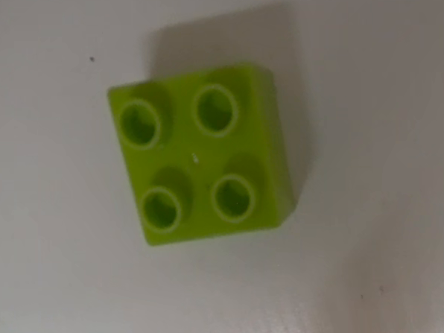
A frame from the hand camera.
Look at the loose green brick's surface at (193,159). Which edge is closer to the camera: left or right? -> Right
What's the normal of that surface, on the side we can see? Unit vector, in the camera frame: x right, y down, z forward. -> x=-0.27, y=0.04, z=-0.96
